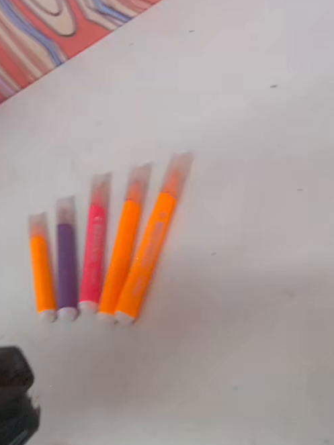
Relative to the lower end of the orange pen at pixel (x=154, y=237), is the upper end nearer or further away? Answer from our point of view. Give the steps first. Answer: Ends: upper (x=185, y=152); lower (x=122, y=323)
Axis, lower to upper (right, down, forward): [0.32, -0.86, 0.40]
Result: Further away.
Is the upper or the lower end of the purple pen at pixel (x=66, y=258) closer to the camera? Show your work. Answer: Ends: upper (x=64, y=197); lower (x=68, y=320)
Axis, lower to upper (right, down, forward): [-0.18, -0.68, 0.71]
Result: Lower.
